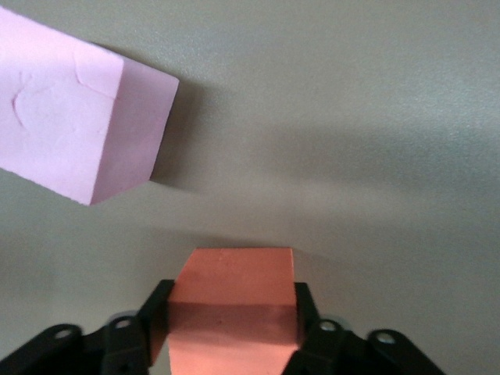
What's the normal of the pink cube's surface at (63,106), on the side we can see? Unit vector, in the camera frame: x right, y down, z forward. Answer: (-0.10, 0.22, -0.97)
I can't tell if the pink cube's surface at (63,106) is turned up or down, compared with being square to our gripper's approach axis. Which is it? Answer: down
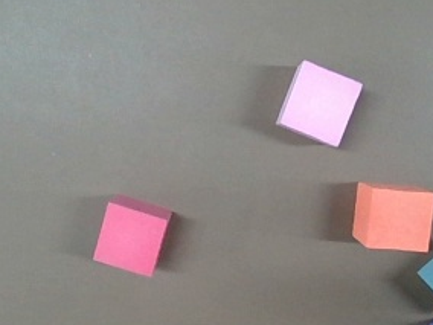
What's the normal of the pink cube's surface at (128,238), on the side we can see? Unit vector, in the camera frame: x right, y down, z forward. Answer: (-0.01, 0.06, -1.00)
